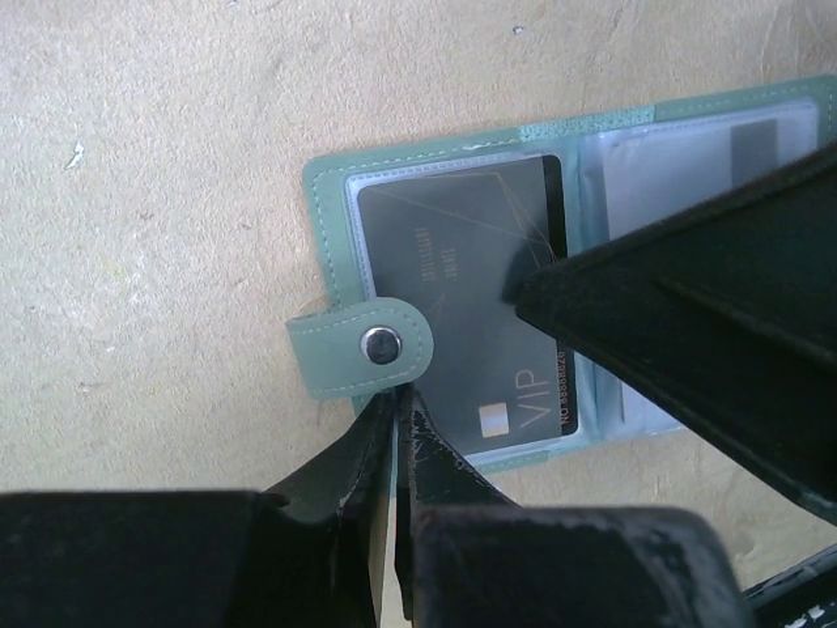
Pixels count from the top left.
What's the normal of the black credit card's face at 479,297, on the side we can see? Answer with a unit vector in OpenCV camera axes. (0.11, 0.21, -0.97)
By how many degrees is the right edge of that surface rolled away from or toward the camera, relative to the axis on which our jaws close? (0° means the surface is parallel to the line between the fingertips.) 6 degrees away
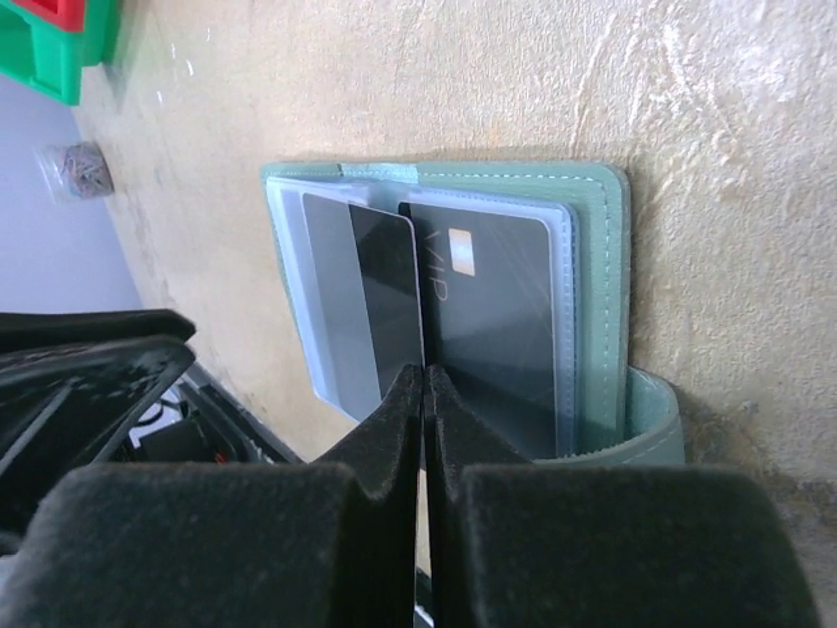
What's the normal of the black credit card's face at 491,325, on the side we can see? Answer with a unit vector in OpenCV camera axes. (-0.77, 0.30, -0.56)
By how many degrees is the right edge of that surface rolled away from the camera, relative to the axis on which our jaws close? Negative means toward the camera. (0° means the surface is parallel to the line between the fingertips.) -49
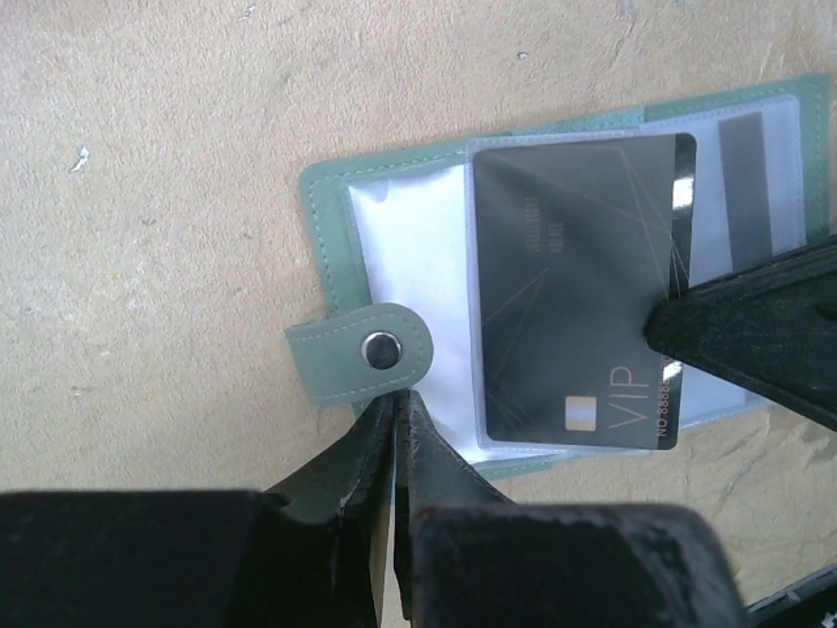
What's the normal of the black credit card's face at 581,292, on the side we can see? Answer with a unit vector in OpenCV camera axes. (-0.26, 0.26, -0.93)
